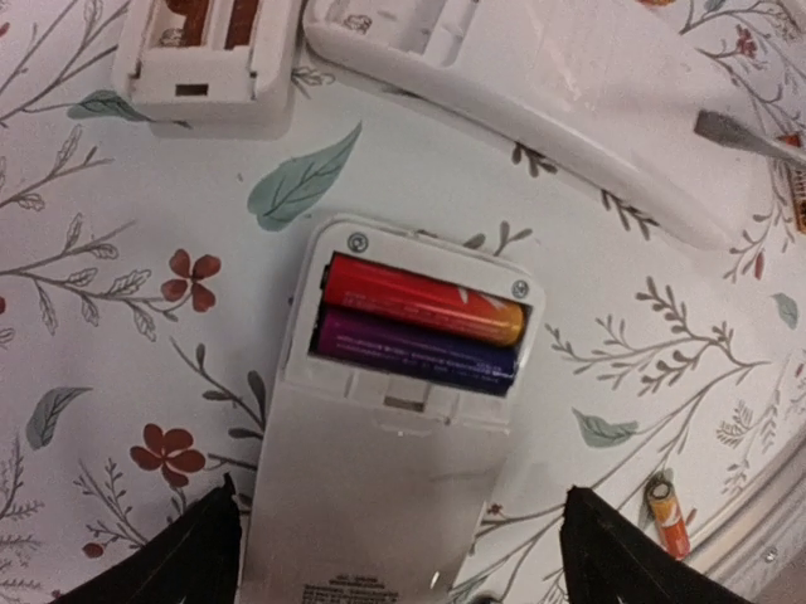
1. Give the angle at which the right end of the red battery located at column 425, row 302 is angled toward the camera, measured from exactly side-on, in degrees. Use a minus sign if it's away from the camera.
-15
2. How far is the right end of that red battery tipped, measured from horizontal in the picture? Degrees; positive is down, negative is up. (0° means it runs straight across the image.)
15
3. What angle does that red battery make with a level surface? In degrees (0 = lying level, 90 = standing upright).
1°.
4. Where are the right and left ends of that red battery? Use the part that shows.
column 523, row 329 and column 327, row 275
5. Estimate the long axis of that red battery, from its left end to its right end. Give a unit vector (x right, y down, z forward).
(0.94, 0.26, 0.20)
